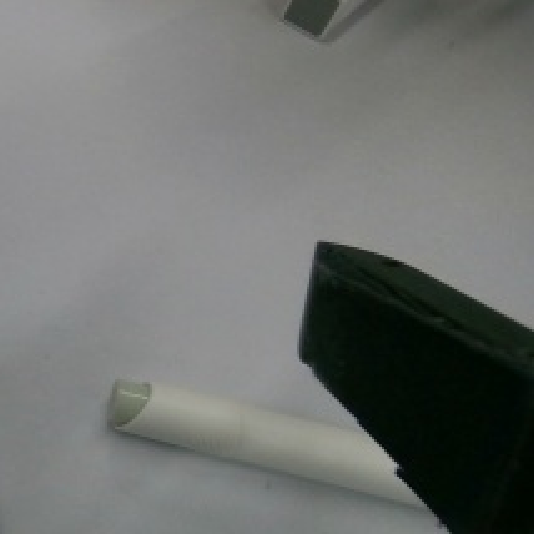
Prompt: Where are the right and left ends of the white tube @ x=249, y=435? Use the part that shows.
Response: x=426, y=481 and x=109, y=399

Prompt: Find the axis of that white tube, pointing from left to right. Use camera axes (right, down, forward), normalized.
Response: [0.90, 0.23, 0.38]

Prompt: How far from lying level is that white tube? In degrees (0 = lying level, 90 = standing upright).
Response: 1 deg

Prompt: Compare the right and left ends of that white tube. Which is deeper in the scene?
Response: the right end

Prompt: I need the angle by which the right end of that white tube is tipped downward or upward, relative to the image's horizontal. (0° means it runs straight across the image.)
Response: 15 deg downward

